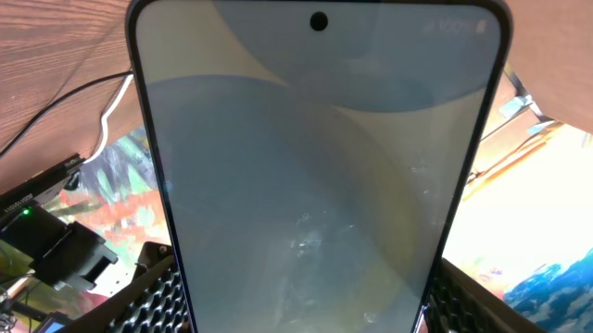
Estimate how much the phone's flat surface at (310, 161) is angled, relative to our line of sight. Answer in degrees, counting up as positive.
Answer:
-24
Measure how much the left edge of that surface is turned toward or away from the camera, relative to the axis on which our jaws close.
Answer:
away by 1°
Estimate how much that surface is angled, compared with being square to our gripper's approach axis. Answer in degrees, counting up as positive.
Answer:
1
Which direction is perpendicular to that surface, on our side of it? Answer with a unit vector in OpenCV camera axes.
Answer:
[-0.02, 0.43, -0.90]
